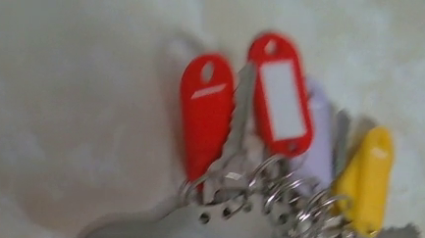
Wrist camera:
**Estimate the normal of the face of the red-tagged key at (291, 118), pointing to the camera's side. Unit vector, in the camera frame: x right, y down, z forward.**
[0.47, -0.30, -0.83]

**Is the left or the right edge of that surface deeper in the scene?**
Right.

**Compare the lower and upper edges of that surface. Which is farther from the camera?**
Upper.

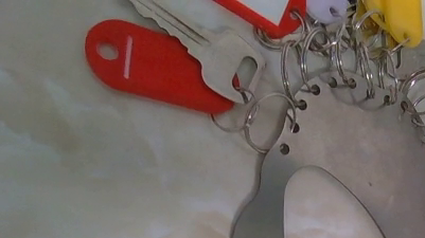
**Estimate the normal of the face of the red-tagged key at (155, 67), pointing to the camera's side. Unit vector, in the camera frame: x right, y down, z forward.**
[0.36, -0.24, -0.90]

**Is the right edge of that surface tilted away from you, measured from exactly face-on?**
Yes.

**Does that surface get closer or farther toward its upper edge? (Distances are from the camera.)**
Farther.

